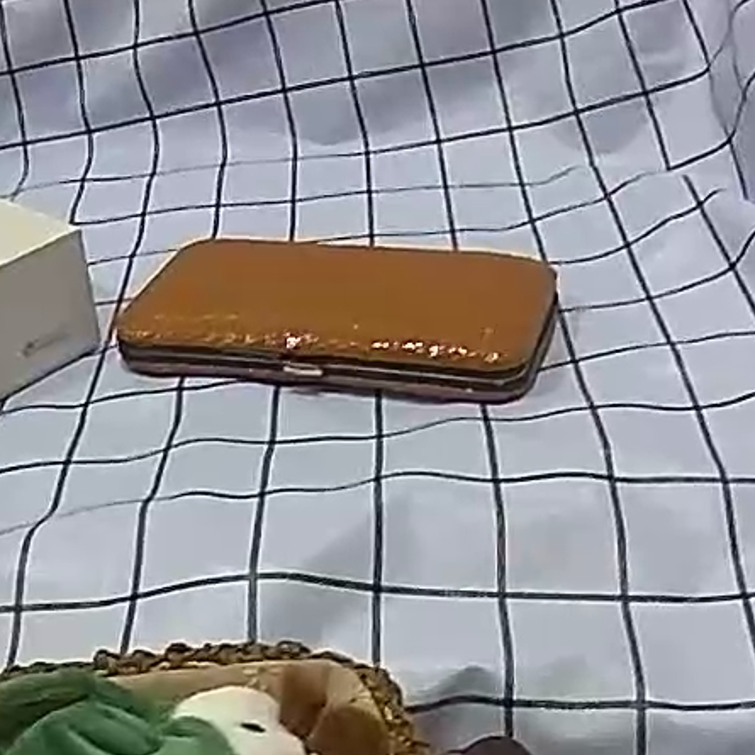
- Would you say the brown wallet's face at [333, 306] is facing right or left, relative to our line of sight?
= left
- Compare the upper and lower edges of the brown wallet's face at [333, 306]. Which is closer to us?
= the lower edge
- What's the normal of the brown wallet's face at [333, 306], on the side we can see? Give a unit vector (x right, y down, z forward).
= x=-0.09, y=-0.82, z=-0.56
